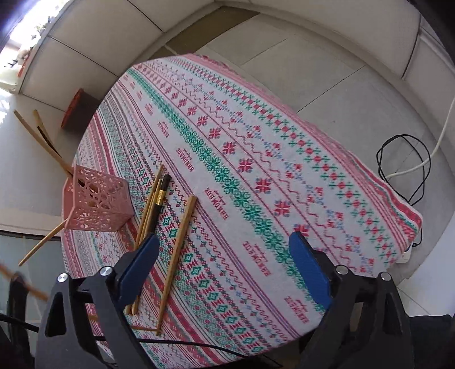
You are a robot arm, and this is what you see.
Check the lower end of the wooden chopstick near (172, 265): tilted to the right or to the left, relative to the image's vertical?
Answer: Left
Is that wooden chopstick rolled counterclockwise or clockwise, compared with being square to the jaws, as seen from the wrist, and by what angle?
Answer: CW by 18°
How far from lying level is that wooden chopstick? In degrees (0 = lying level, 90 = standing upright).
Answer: 0°
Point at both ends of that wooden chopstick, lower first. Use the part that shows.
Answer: (156, 334) and (193, 195)
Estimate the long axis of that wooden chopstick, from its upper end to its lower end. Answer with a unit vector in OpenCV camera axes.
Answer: [-0.31, 0.95, -0.04]
